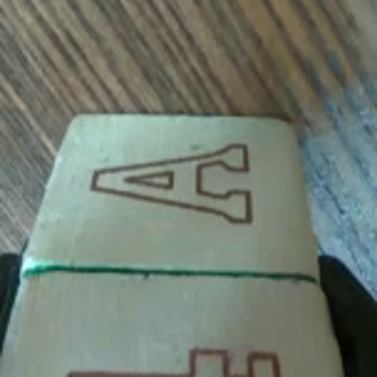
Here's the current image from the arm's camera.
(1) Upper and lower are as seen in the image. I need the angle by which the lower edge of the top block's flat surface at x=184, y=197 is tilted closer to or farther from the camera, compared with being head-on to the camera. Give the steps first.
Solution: Normal (right, down, forward): (0.02, -0.79, -0.62)
Result: closer to the camera by 51°
